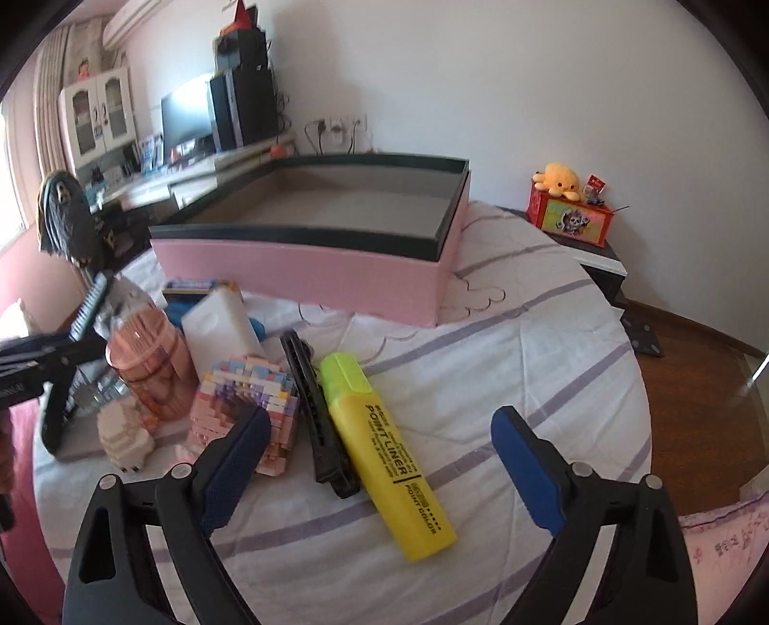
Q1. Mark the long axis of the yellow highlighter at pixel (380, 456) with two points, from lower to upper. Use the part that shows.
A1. (432, 554) and (332, 353)

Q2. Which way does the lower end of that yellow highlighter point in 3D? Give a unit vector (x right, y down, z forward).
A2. [0.43, 0.64, -0.63]

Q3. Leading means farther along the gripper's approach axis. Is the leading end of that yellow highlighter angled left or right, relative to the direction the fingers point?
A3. Left.

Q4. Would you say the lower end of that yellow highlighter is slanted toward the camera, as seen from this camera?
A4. Yes.

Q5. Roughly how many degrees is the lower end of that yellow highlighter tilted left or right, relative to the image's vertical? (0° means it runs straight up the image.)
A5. 27 degrees right.

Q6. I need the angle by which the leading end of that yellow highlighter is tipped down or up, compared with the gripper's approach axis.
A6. 33 degrees up.

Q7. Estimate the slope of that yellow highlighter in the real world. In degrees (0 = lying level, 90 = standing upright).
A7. 6 degrees.

